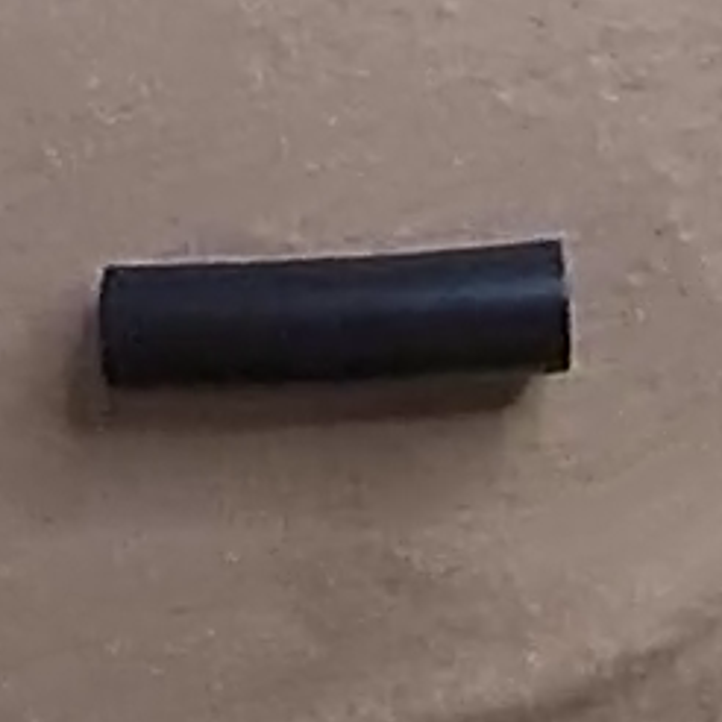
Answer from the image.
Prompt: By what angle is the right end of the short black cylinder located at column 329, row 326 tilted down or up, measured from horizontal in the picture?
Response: up by 3°

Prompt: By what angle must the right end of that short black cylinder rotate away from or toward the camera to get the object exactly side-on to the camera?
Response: turn it away from the camera by 3°

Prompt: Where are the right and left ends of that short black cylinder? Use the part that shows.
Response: column 571, row 305 and column 86, row 332

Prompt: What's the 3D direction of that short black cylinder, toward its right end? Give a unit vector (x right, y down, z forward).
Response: [1.00, -0.06, -0.04]

